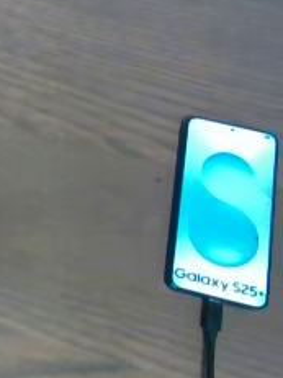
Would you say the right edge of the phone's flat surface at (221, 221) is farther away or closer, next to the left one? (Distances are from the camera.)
Farther away.
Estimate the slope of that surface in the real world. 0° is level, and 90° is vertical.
1 deg.
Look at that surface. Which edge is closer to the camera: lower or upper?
Lower.
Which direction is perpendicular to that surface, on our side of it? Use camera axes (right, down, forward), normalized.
x=0.53, y=-0.33, z=-0.78
